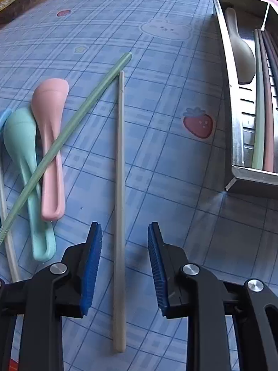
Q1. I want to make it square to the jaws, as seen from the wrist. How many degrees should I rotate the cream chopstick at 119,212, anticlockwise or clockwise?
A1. 0°

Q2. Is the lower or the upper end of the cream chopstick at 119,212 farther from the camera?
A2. upper

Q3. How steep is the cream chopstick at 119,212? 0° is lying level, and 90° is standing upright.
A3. 0°

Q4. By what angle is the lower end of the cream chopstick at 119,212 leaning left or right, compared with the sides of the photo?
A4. 0°

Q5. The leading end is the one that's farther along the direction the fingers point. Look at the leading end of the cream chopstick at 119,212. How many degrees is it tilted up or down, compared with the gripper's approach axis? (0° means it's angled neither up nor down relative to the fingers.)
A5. up by 52°

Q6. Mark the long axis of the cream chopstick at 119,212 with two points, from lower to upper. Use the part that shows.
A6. 119,352 and 120,70

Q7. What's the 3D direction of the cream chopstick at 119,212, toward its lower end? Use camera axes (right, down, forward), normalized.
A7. (0.03, 0.94, -0.34)

